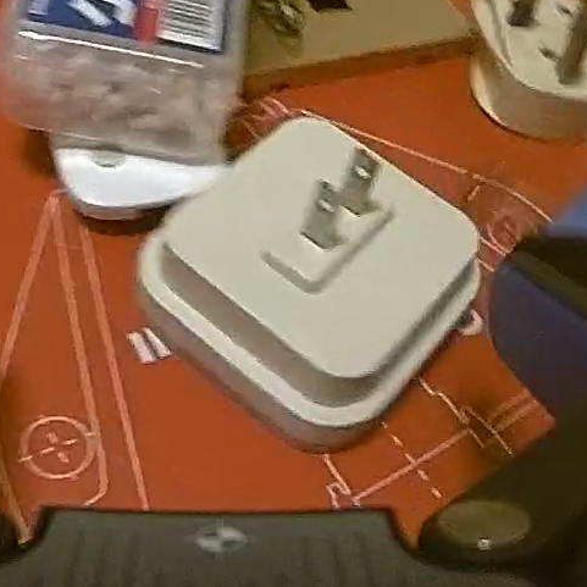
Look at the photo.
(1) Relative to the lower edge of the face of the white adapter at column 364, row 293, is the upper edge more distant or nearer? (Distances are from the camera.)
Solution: more distant
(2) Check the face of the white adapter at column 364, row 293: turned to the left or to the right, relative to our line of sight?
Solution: right
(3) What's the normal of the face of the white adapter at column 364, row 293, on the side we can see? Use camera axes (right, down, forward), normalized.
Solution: [0.22, -0.47, -0.85]
